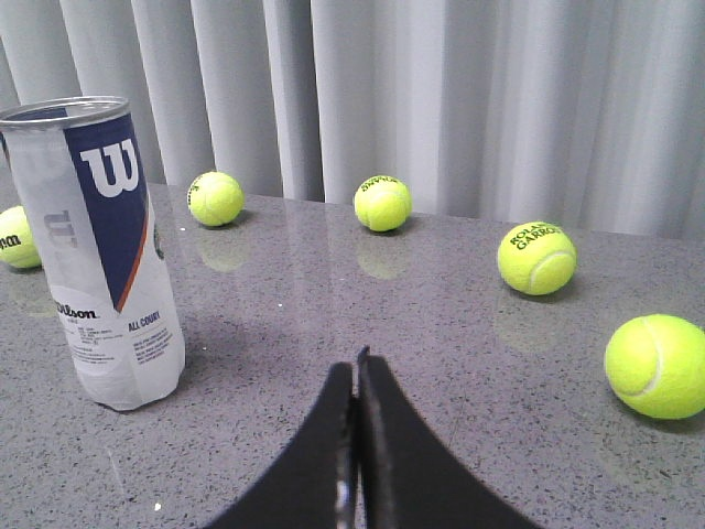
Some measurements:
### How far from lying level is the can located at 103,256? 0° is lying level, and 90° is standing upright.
84°

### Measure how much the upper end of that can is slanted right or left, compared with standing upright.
1° left

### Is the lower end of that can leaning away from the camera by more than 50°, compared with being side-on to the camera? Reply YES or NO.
NO

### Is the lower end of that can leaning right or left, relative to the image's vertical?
Right

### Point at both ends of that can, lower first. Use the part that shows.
147,403 and 55,99

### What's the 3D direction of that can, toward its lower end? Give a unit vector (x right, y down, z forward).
[0.02, 0.84, 0.55]

